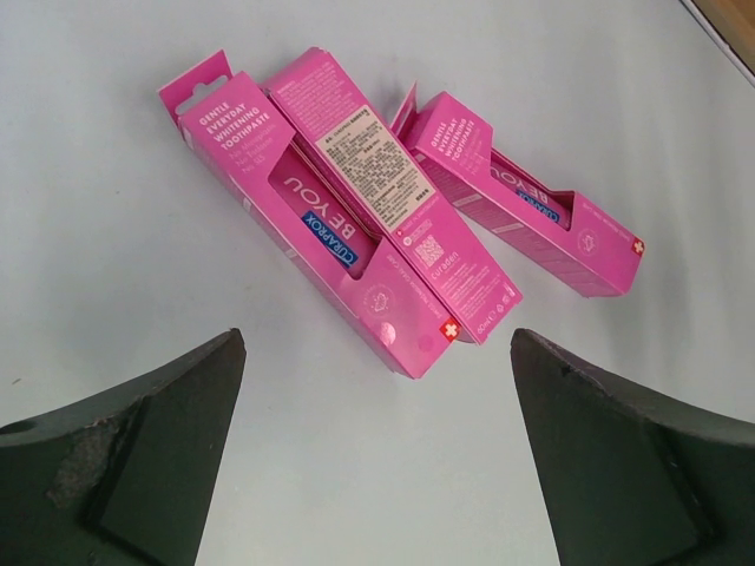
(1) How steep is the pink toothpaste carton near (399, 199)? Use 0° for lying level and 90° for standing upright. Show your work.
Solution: Ends: upper (282, 65); lower (506, 324)
Axis, lower to upper (right, down, forward): [-0.66, -0.72, -0.20]
Up: [0.35, -0.05, -0.93]
Result: 1 deg
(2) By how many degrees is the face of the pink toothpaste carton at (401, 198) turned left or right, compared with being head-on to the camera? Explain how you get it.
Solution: Normal (right, down, forward): [0.34, -0.05, -0.94]
Result: right by 23 deg
